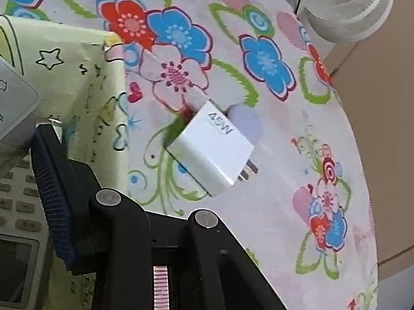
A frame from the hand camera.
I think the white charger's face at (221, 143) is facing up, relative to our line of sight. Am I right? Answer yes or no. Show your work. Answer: Normal (right, down, forward): (0.52, -0.36, -0.77)
Result: yes
